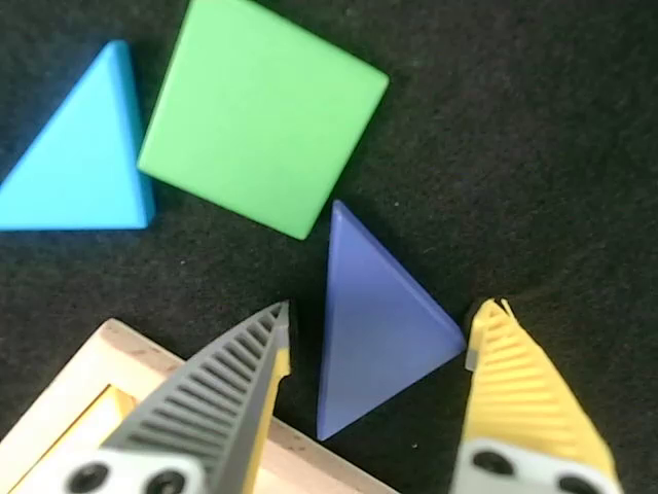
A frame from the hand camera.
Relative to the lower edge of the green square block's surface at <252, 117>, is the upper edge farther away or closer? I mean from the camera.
Closer
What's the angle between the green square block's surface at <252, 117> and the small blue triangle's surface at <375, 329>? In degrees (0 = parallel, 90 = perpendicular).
1°
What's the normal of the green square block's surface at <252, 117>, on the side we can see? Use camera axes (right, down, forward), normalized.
(0.01, 0.43, -0.90)
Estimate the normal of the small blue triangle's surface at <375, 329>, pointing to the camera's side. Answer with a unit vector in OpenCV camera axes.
(0.03, 0.41, -0.91)
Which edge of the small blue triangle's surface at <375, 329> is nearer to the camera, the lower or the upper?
The upper edge
